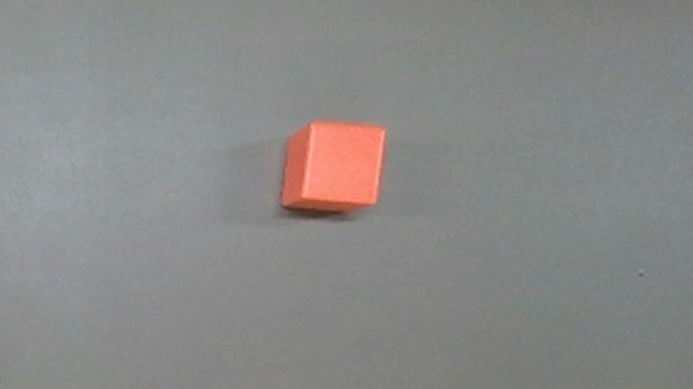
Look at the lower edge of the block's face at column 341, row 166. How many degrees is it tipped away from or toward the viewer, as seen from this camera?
toward the viewer by 7 deg
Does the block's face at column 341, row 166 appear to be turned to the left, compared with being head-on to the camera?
no
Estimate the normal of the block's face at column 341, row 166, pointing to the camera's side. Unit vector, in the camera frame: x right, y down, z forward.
[0.36, -0.08, -0.93]
